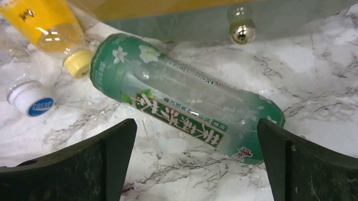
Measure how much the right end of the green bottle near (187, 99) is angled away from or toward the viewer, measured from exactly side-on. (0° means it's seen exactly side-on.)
11° toward the viewer.

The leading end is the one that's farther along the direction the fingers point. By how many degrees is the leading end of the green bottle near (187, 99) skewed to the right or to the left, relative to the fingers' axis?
65° to the left.

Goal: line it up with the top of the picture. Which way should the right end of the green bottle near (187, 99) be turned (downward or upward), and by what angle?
Turn it 27° upward.

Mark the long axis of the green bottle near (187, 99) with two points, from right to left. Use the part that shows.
(273, 144) and (95, 52)

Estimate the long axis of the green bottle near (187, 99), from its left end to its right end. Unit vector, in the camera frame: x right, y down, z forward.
(0.87, 0.45, -0.18)

